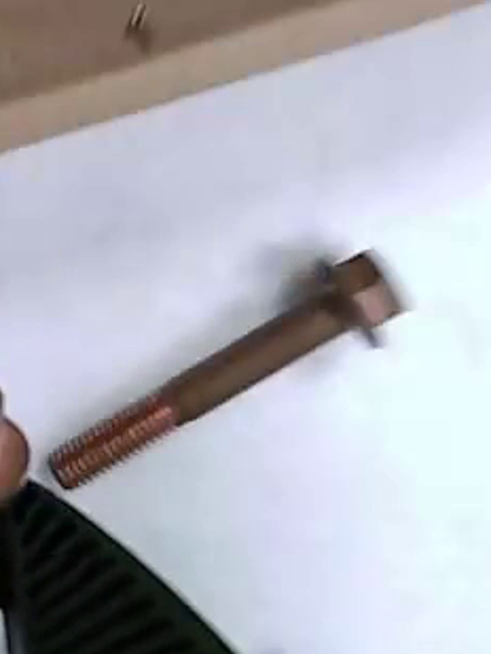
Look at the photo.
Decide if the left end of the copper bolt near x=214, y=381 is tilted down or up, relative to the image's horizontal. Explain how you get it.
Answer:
Ends: left x=54, y=474; right x=388, y=280
Result: Down.
